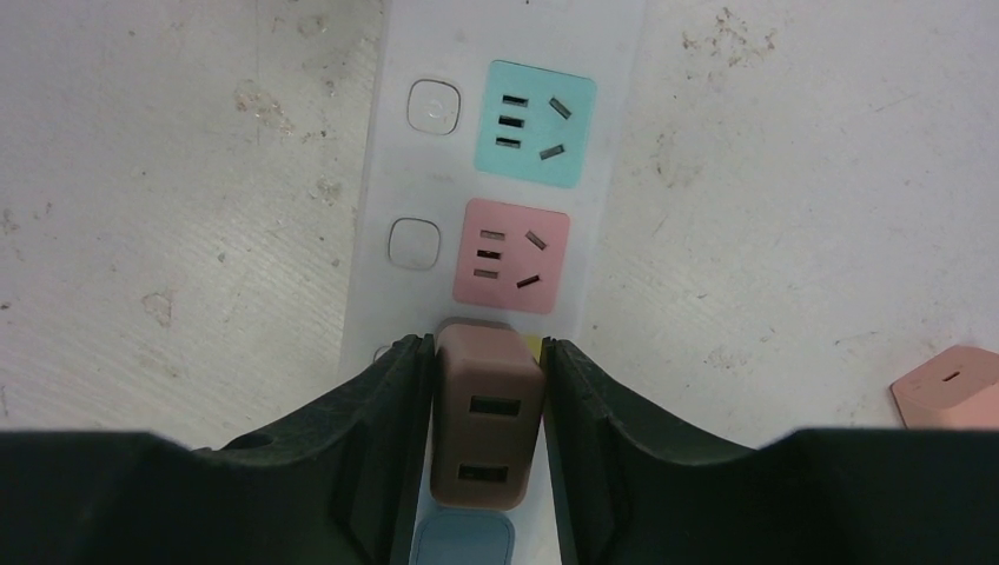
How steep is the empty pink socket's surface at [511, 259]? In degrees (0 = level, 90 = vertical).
0 degrees
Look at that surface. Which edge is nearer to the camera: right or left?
left
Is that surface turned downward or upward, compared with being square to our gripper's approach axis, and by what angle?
39 degrees up
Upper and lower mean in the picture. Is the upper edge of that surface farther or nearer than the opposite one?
nearer
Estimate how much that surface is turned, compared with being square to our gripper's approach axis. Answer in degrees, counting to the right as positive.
10
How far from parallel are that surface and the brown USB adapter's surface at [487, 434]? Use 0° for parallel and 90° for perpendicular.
4 degrees
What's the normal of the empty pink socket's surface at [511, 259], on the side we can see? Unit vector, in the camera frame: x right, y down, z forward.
(0.15, 0.19, -0.97)
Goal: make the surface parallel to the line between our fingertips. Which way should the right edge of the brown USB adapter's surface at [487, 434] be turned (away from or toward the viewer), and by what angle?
turn it 4 degrees toward the viewer
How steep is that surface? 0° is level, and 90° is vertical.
4 degrees
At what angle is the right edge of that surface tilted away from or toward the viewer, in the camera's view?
4 degrees away
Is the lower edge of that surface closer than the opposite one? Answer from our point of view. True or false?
false
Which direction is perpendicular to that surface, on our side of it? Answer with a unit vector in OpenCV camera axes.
(0.08, 0.18, -0.98)
